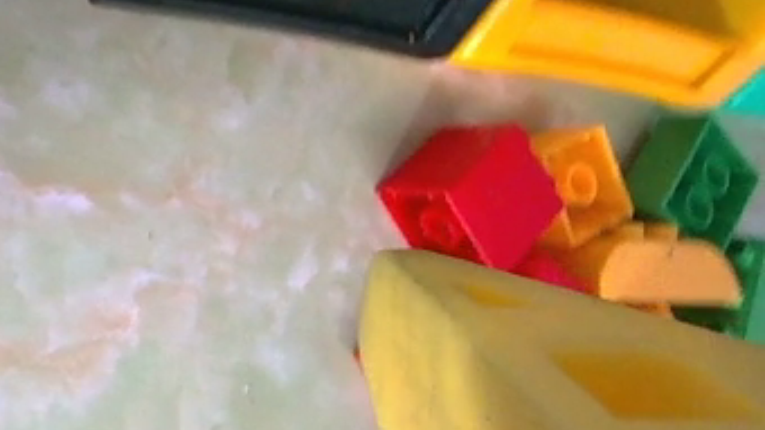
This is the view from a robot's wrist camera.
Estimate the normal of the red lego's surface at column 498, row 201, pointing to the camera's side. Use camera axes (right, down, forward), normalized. (0.66, 0.00, -0.76)
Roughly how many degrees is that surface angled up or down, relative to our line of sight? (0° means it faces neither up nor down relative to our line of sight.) up by 2 degrees
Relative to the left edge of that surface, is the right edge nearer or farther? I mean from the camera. farther
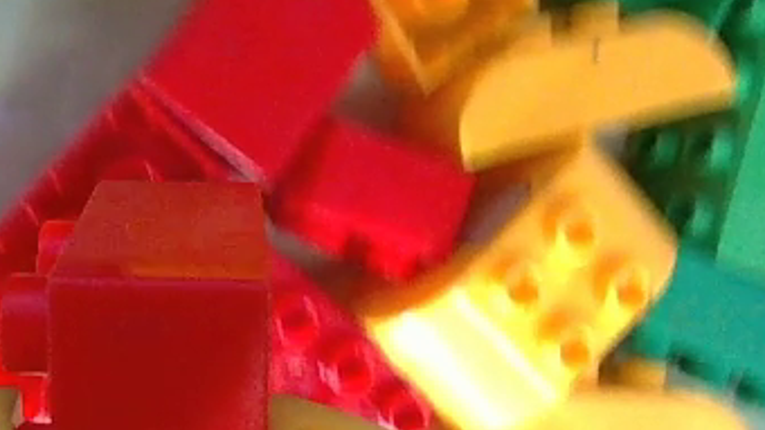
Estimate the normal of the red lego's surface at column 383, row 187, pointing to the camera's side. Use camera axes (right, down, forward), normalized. (0.41, 0.11, -0.91)
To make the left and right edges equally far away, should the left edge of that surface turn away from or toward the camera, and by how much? turn it away from the camera by 24 degrees
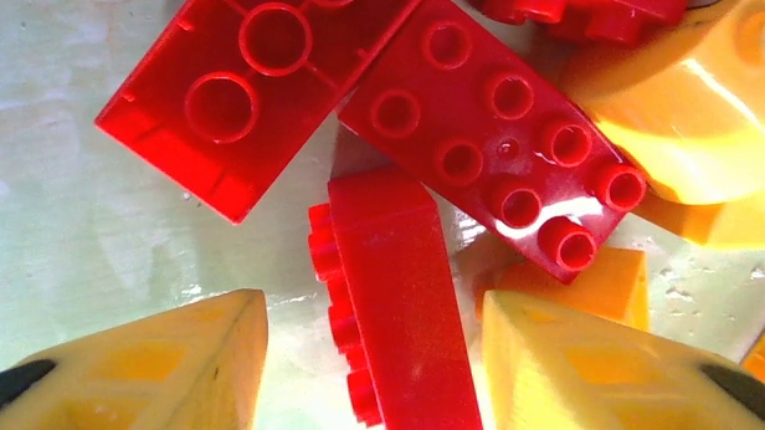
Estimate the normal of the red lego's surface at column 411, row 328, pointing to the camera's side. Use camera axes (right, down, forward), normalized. (0.11, 0.28, -0.95)
